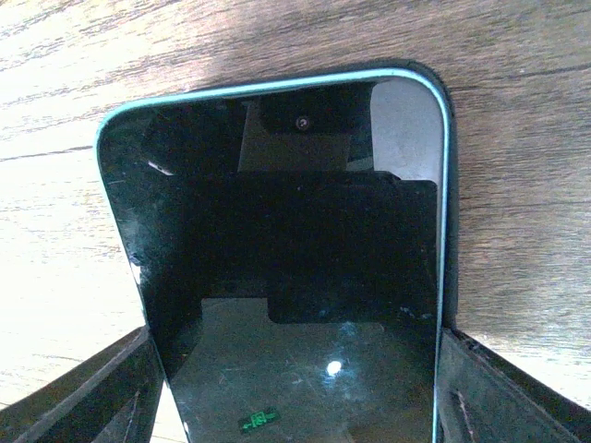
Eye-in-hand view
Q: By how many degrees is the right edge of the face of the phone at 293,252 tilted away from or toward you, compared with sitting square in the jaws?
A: 9° toward
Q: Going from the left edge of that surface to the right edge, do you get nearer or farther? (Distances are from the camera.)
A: Nearer
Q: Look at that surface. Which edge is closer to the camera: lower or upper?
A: Upper
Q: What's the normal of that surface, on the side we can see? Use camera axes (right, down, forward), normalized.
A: x=-0.16, y=0.29, z=-0.94
